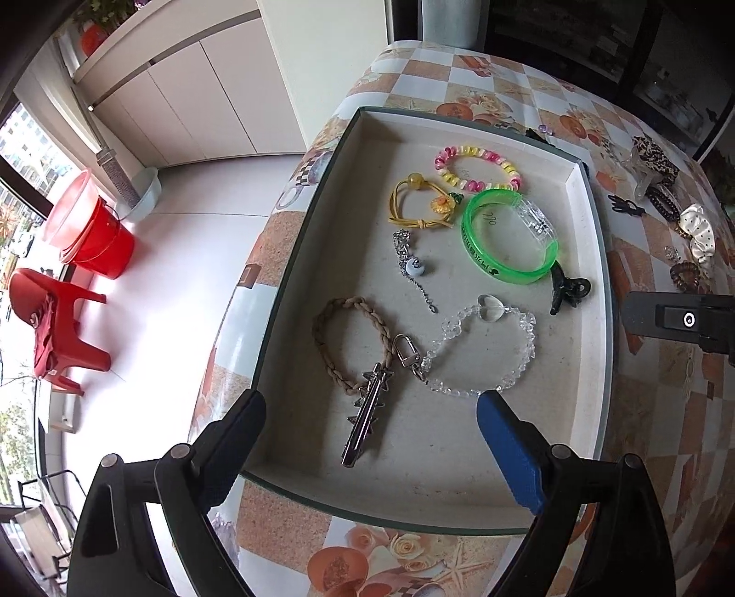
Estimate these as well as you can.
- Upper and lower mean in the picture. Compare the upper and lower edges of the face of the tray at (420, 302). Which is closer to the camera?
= the lower edge
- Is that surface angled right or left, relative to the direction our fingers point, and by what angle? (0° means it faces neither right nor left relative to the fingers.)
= 5 degrees left
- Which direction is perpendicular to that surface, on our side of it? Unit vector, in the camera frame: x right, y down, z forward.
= x=-0.07, y=-0.33, z=-0.94
